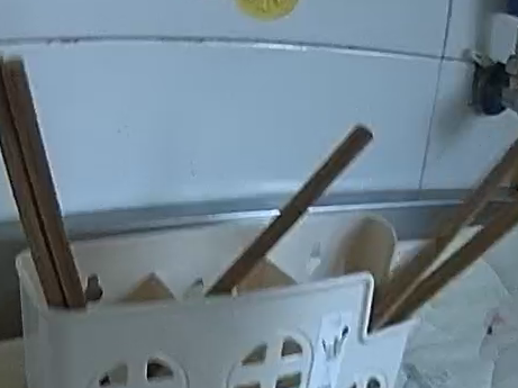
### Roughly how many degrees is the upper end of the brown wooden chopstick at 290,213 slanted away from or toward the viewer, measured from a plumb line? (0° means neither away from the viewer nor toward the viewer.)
Toward the viewer by 4°.

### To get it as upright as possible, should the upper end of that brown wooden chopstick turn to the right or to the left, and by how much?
Turn it to the left by 32°.

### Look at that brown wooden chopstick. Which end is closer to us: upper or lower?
The upper end.

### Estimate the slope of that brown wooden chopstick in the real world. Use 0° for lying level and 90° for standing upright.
58°.

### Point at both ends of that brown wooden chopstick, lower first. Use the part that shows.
213,298 and 368,128

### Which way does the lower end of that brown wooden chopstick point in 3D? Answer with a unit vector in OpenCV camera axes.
[-0.61, 0.71, 0.34]

